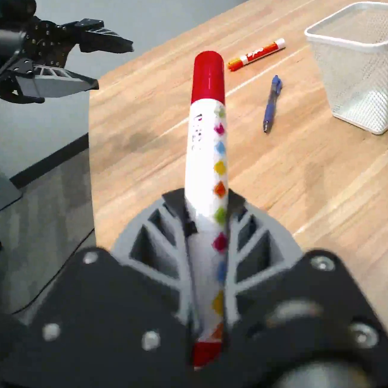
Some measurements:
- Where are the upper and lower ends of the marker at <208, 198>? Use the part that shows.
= <209, 51> and <208, 366>
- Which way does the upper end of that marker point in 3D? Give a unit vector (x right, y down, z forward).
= x=0.03, y=-0.94, z=0.33
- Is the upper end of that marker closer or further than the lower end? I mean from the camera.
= further
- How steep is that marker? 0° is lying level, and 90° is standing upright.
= 22°
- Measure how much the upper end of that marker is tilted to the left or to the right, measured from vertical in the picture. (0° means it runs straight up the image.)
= 0°
